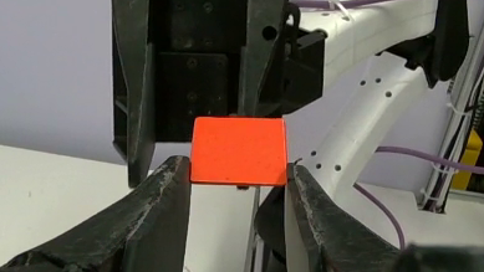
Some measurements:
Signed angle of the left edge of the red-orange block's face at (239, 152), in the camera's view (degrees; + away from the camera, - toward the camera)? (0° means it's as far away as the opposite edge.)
1
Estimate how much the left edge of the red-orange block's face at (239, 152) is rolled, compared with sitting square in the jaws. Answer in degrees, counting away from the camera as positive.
-1
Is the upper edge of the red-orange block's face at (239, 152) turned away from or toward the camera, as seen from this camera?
Away
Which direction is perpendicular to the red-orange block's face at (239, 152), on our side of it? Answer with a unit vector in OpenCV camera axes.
[0.00, -0.64, -0.77]
